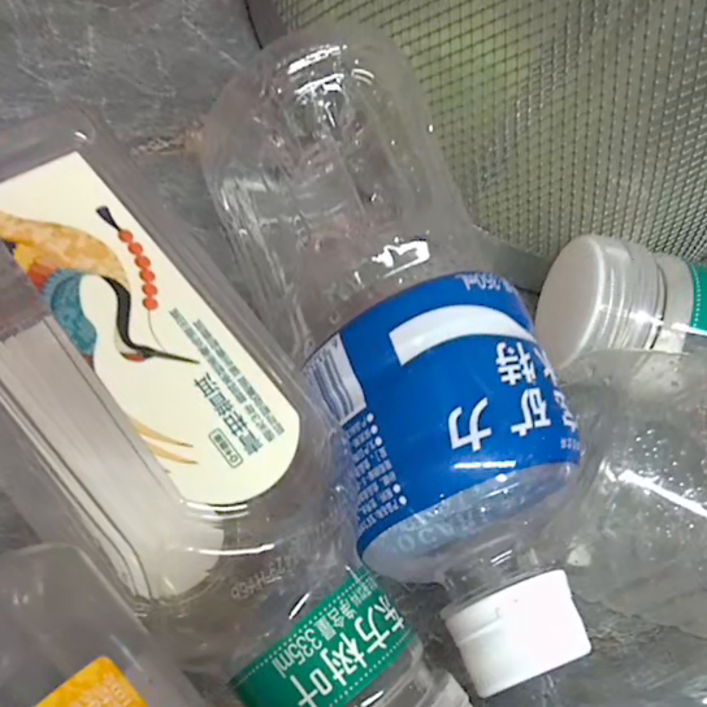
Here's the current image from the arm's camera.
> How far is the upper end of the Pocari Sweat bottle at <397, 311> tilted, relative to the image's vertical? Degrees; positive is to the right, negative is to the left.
-24
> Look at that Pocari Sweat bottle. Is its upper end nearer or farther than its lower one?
Farther
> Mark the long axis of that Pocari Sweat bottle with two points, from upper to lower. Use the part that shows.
<277, 41> and <503, 550>
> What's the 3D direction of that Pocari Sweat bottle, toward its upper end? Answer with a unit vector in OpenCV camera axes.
x=-0.39, y=-0.82, z=0.42
